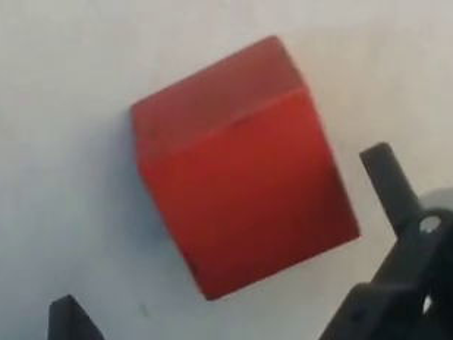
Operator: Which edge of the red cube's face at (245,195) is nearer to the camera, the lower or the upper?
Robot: upper
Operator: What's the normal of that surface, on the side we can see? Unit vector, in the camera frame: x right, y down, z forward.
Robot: [0.10, 0.44, -0.89]
